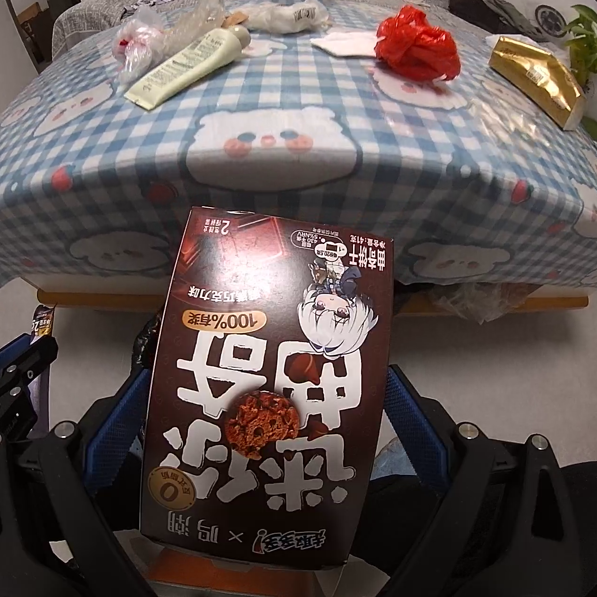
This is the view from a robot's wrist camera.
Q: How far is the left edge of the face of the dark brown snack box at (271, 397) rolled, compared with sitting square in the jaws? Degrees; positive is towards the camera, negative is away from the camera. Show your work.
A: Normal (right, down, forward): x=0.11, y=-0.25, z=-0.96
Line between the fingertips: x=0.99, y=0.00, z=0.10
Result: 1
